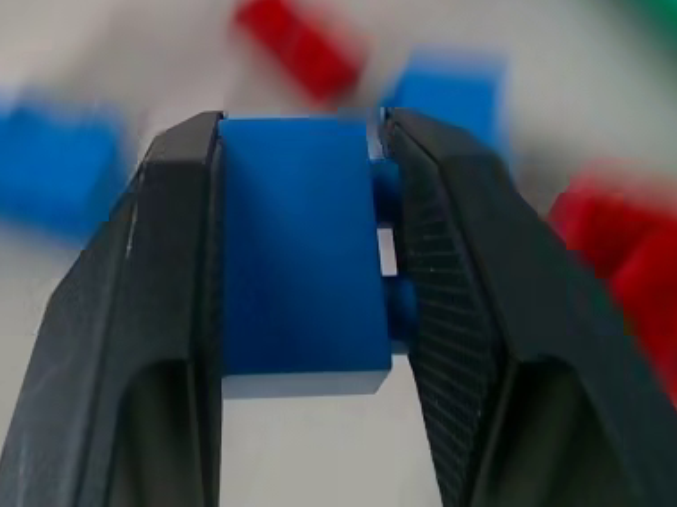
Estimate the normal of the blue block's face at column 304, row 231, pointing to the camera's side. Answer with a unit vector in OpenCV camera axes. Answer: [0.06, -0.33, -0.94]
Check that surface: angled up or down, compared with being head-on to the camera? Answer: up
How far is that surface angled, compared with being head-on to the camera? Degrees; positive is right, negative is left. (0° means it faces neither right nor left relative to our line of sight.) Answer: 1
